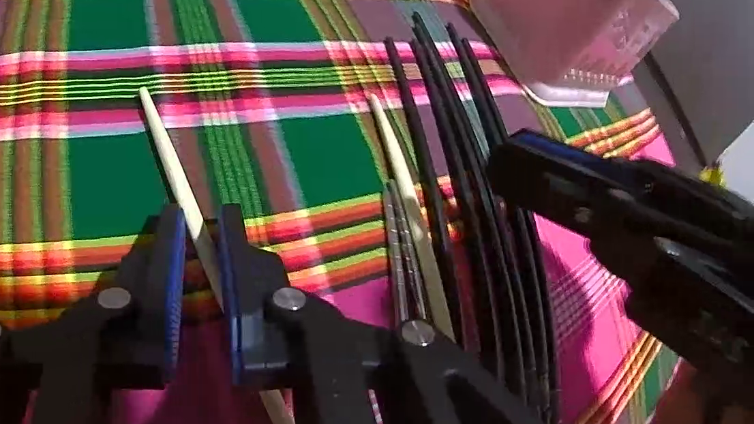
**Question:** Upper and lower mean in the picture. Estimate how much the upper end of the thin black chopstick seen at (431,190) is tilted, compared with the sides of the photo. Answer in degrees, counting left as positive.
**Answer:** 13

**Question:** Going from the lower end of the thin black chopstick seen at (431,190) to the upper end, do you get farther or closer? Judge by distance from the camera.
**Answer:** Farther

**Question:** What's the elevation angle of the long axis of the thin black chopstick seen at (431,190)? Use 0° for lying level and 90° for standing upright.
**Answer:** 0 degrees

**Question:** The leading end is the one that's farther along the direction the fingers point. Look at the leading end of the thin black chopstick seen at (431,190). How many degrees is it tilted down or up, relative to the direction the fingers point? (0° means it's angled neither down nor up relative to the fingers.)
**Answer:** Up by 39 degrees

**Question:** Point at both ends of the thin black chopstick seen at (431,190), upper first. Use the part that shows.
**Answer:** (386,38) and (456,344)

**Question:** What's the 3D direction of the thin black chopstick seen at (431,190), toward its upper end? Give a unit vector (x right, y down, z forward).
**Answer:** [-0.17, -0.93, 0.33]

